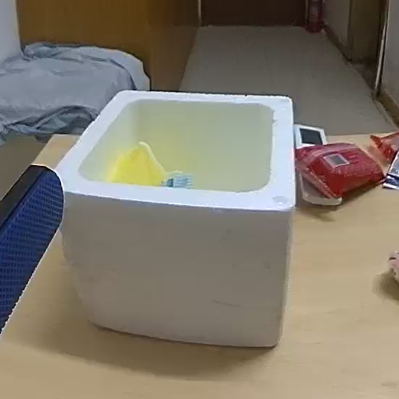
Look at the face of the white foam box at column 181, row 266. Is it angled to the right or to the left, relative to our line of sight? to the left
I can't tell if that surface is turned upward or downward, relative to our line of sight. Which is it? downward
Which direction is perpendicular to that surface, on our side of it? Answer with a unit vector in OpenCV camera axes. [-0.17, 0.60, -0.79]
